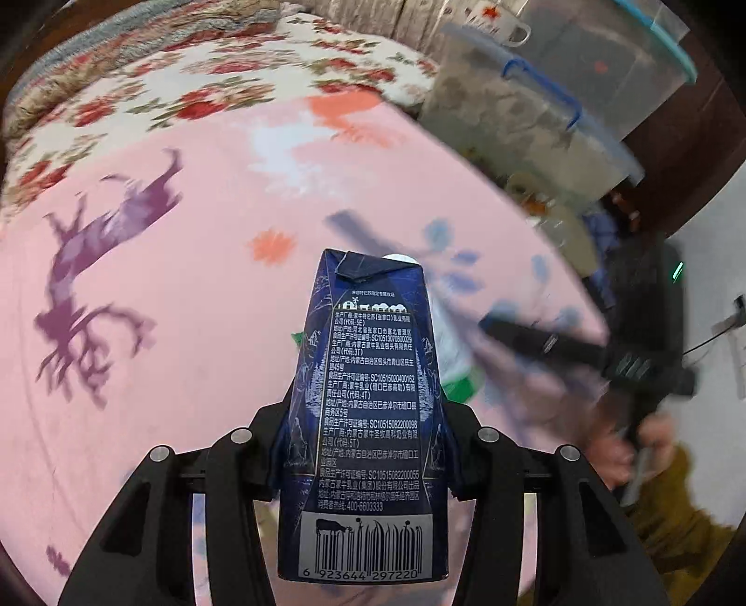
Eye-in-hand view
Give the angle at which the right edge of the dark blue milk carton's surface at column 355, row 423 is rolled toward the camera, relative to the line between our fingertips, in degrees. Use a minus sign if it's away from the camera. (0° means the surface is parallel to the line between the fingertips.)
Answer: -5
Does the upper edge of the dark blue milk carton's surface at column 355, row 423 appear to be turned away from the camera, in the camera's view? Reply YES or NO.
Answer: YES
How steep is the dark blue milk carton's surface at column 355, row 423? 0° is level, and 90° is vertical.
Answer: 12°
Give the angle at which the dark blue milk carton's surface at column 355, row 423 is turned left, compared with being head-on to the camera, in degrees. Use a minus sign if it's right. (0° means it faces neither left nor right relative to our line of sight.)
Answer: -4
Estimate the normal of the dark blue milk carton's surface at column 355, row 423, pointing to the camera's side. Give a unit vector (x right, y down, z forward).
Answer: (0.12, -0.60, -0.79)
